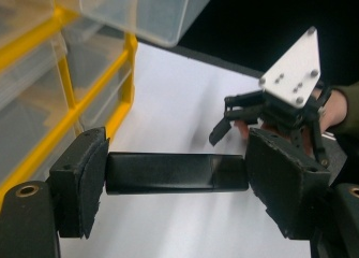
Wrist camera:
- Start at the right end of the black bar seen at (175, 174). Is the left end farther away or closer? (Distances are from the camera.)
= Closer.
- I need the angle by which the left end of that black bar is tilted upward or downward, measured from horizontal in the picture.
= 0°.
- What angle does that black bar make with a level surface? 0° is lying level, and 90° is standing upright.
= 3°.
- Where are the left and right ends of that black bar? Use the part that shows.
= (107, 174) and (247, 173)
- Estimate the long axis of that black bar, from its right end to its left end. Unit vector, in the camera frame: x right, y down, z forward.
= [-0.98, -0.01, -0.19]
